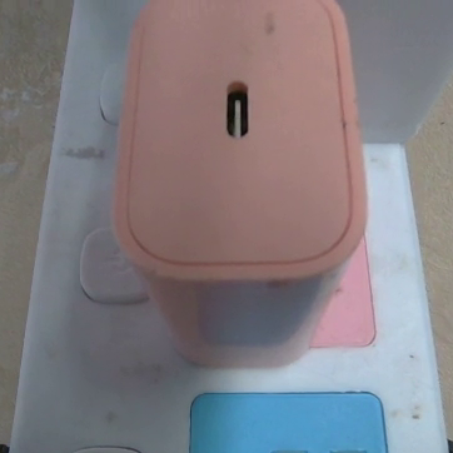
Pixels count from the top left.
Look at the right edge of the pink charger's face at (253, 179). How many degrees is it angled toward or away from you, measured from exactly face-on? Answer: 1° toward me
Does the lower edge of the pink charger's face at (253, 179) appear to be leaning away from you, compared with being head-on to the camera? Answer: no
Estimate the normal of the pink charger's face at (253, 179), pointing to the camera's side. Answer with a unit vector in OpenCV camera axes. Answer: (-0.06, -0.47, -0.88)
